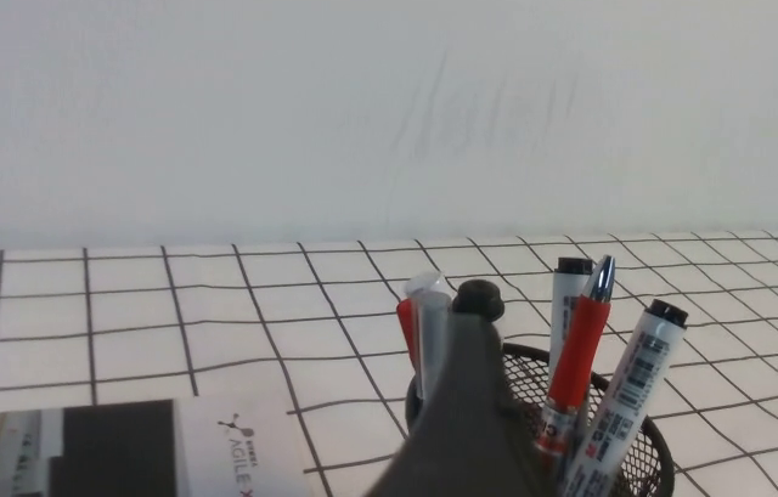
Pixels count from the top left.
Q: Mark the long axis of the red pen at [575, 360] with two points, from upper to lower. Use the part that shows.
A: [606, 255] and [544, 470]
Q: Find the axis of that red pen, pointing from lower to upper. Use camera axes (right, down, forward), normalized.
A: x=0.24, y=-0.96, z=-0.17
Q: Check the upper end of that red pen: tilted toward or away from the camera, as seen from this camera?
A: toward the camera
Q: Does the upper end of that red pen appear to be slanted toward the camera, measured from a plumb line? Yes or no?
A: no
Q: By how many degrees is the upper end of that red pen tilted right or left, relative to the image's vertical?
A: right by 16°
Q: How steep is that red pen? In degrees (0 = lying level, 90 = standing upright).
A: 73°
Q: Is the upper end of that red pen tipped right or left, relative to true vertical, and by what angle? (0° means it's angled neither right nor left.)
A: left by 2°
